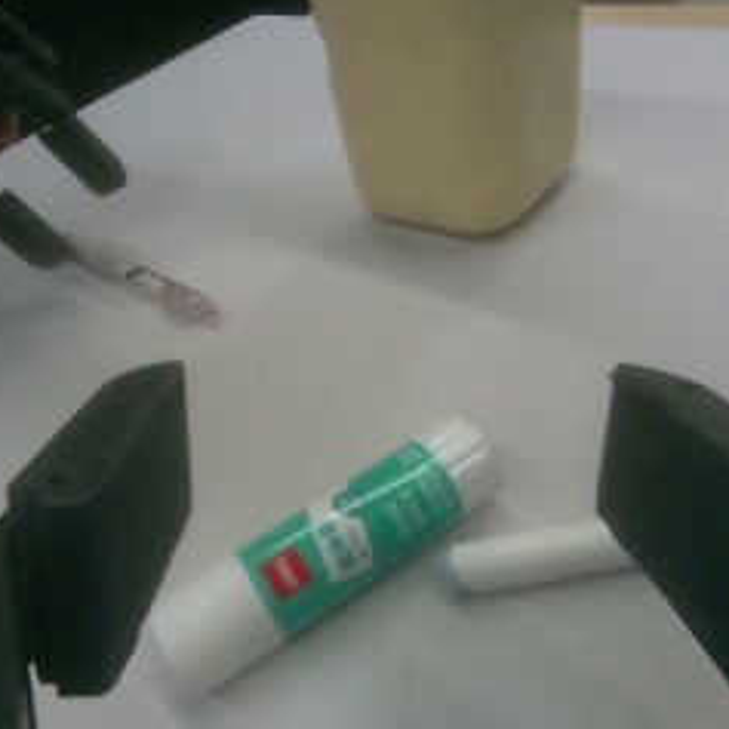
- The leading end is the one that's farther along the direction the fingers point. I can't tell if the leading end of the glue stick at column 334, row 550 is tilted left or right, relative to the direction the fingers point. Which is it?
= right
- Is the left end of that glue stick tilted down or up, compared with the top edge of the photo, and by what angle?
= 34° down
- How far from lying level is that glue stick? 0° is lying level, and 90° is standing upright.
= 0°
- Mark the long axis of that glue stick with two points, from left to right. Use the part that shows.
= column 166, row 662 and column 489, row 446
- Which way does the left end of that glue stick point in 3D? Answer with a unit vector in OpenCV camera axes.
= (-0.82, 0.49, -0.28)
